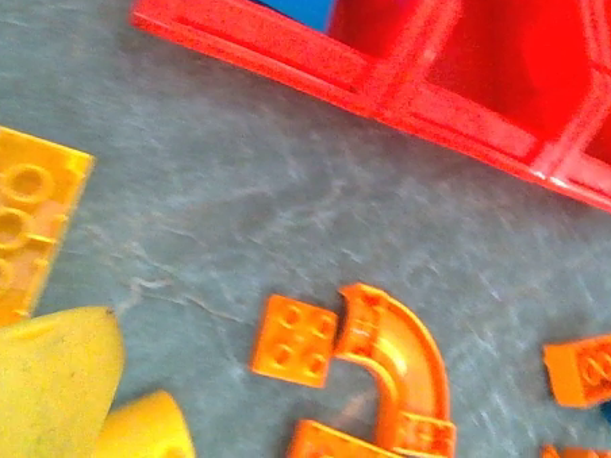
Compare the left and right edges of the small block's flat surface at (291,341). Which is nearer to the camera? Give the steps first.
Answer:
Normal (right, down, forward): (0.35, -0.25, -0.90)
Result: left
